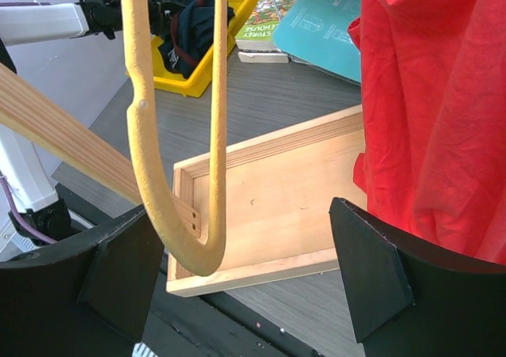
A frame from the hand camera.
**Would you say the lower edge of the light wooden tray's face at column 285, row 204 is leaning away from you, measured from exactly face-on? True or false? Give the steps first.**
Normal (right, down, forward): [-0.36, -0.44, -0.82]
Result: false

